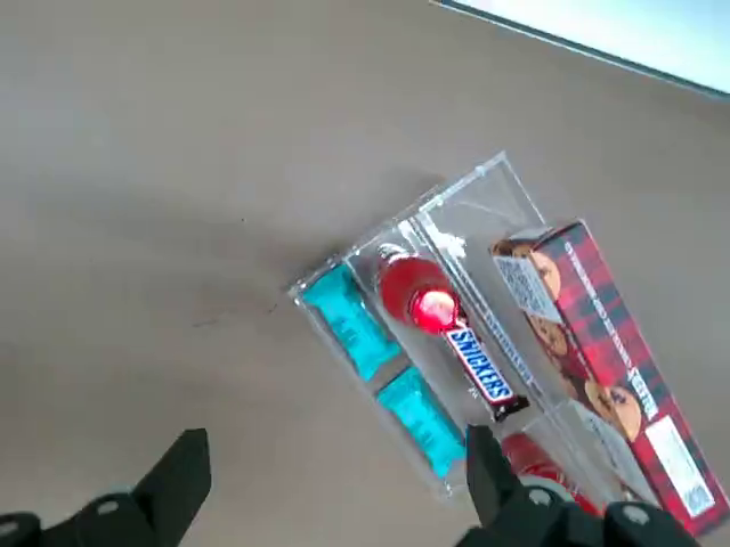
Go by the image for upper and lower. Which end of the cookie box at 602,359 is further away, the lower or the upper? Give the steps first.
Ends: upper 526,225; lower 704,533
Axis, lower to upper (right, down, forward): (-0.53, -0.85, -0.08)
Result: lower
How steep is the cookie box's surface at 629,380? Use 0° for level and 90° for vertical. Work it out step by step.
Normal (right, down, forward): (0.05, 0.09, -0.99)
Up: (0.04, 0.09, -0.99)
Result: 1°
